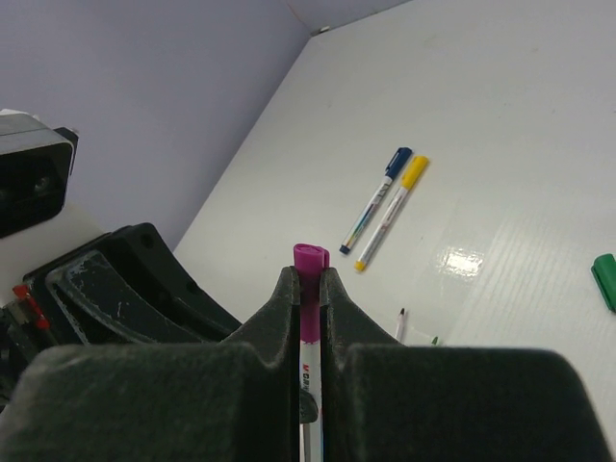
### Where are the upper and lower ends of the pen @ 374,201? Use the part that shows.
407,147 and 342,253

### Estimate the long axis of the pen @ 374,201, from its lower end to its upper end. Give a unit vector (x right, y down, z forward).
x=0.53, y=-0.84, z=0.10

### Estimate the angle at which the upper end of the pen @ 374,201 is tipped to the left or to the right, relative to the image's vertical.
To the right by 31°

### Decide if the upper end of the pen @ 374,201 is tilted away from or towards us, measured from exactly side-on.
Away from us

